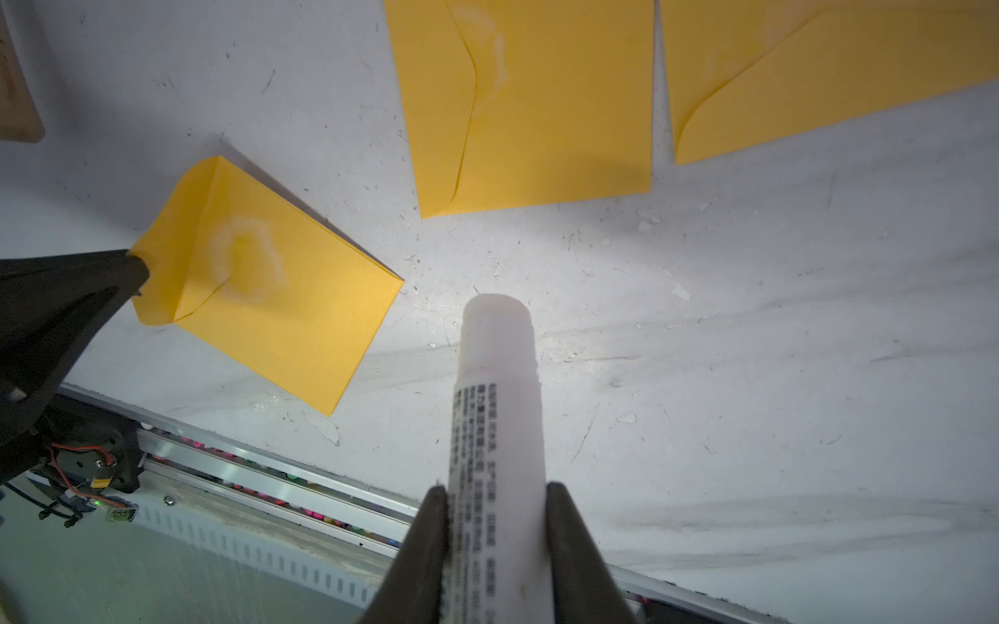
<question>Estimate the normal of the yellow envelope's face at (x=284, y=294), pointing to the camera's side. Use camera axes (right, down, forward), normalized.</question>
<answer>x=-0.15, y=0.37, z=-0.92</answer>
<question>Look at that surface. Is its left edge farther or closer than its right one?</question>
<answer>farther</answer>
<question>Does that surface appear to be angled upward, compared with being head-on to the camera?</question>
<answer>no</answer>
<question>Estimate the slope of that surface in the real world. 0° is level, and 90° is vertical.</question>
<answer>0 degrees</answer>
